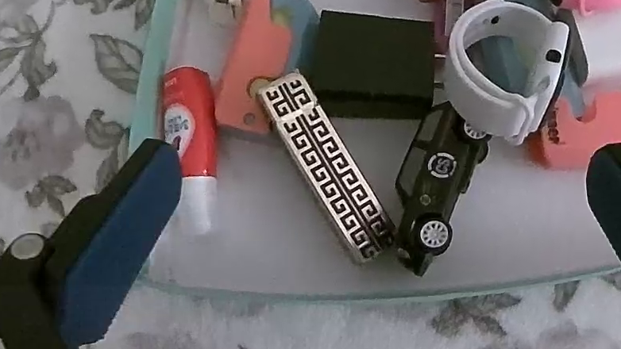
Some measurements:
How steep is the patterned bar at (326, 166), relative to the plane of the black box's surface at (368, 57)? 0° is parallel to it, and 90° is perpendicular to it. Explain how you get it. Ends: upper (272, 77); lower (383, 252)
Axis, lower to upper (right, down, forward): [-0.52, -0.85, -0.01]
Other normal: [-0.06, -0.18, -0.98]
Result: 11°
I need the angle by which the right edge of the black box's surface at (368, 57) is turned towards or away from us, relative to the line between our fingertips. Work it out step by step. Normal (right, down, forward): [-0.06, -0.18, -0.98]
Line between the fingertips: [0.99, 0.03, -0.13]
Result: 4° away from us
